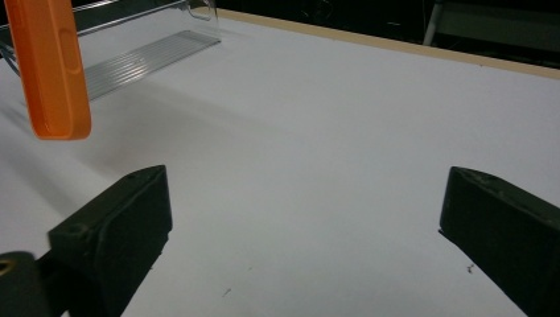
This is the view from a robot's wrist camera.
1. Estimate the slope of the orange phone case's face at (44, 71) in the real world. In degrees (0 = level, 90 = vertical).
62°
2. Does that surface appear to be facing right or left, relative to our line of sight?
left
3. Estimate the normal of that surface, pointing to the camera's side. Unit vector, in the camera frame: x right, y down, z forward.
[-0.23, 0.24, -0.94]
